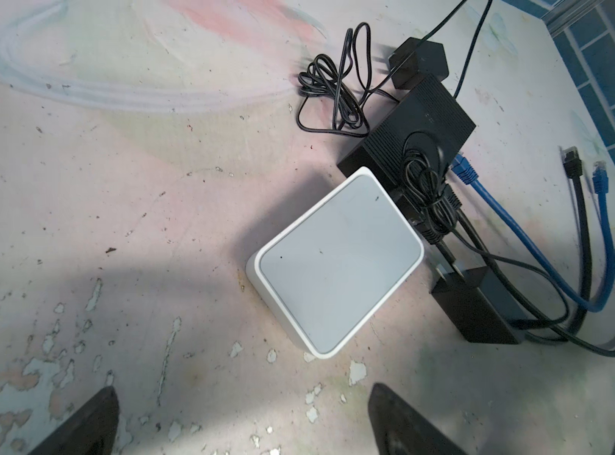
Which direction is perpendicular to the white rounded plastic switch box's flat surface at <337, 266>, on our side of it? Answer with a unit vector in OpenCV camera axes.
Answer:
[0.43, -0.25, -0.87]
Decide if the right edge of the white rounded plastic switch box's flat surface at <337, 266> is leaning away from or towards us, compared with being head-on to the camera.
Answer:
away from us
